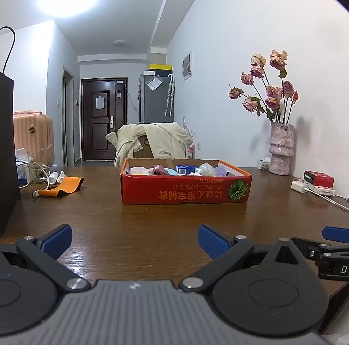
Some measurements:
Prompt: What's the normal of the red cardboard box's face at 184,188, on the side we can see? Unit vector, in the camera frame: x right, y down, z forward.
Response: (0.18, 0.27, -0.95)

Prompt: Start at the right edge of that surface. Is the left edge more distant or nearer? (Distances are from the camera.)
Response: Nearer

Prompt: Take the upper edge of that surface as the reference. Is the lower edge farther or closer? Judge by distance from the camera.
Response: Farther

